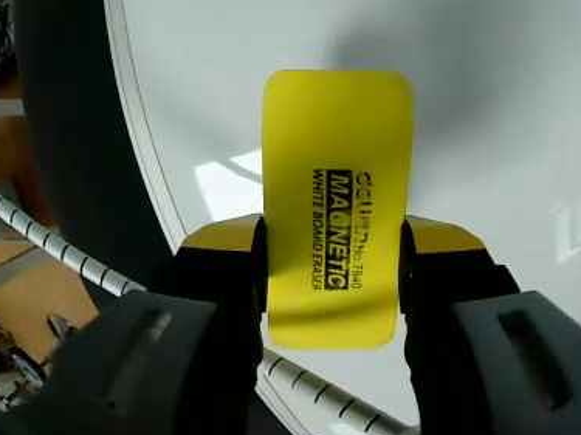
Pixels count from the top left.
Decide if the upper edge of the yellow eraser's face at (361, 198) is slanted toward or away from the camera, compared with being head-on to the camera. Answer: toward the camera
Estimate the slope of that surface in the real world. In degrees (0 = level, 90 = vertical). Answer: 7°
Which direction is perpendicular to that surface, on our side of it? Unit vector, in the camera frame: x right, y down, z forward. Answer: (-0.08, 0.28, -0.96)
